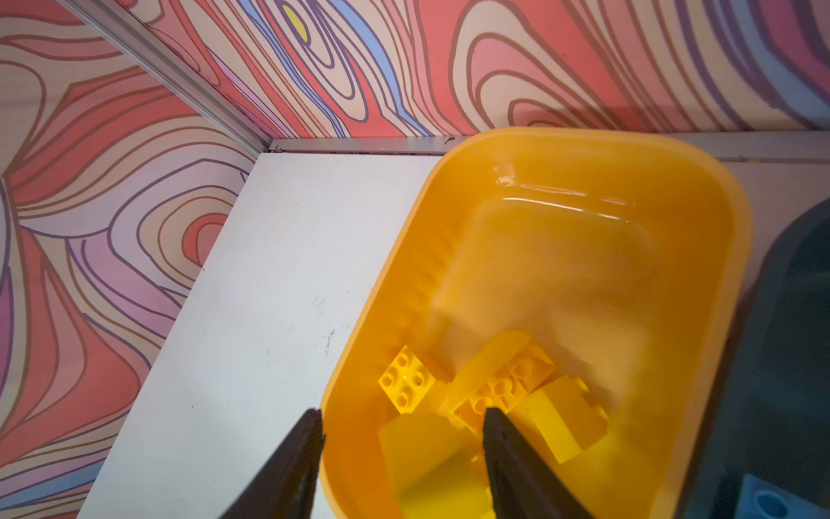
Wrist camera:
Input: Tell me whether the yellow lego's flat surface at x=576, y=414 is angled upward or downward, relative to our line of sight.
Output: up
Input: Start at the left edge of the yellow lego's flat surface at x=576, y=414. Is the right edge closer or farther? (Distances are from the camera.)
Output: farther
